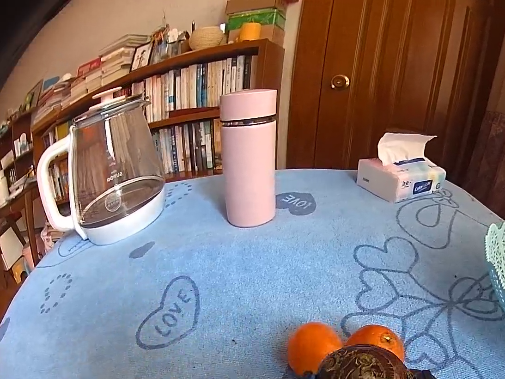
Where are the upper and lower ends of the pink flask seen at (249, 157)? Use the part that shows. (251, 89) and (251, 226)
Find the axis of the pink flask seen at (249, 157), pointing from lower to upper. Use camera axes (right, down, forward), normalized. (-0.06, -0.93, -0.37)
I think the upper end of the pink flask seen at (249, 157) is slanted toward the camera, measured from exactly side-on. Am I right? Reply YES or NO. YES
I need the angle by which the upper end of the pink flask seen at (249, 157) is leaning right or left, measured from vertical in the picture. 0°
